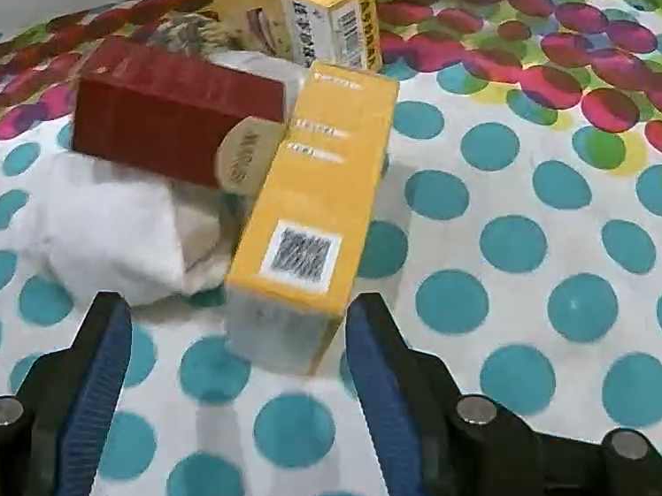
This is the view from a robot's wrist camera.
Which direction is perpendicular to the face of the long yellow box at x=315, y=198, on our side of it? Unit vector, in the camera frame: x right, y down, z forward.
(0.14, -0.49, -0.86)
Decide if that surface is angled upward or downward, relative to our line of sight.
Up.
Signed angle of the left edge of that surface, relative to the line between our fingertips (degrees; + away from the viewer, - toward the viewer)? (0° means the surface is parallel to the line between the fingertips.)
0
